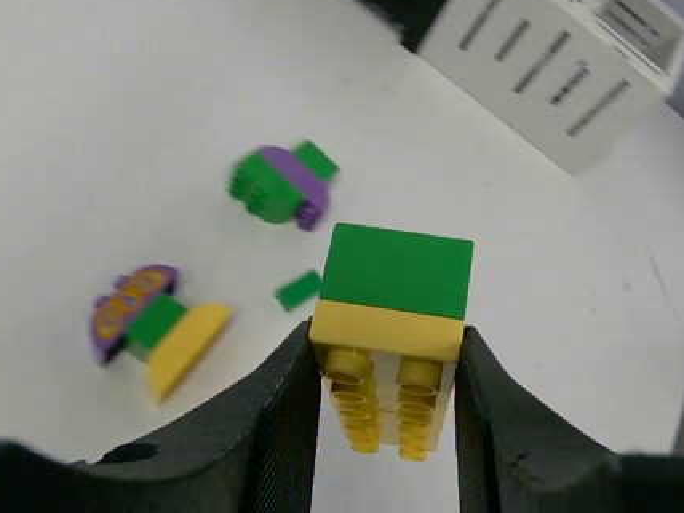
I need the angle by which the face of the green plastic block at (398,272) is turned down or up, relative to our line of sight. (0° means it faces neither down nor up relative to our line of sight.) Up by 28°
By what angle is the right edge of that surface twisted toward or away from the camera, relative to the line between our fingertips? Away from the camera by 1°
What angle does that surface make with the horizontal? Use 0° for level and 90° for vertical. 23°
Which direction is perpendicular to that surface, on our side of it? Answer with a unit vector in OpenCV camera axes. x=-0.08, y=-0.49, z=-0.87
